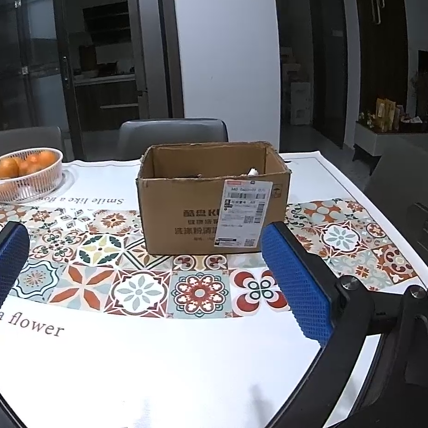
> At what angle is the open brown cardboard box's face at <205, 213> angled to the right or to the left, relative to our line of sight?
2° right.
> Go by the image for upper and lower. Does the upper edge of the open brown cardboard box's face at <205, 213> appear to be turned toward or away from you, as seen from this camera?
Toward.
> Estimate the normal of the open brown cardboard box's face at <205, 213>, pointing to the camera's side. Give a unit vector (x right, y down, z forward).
x=0.06, y=0.56, z=-0.82
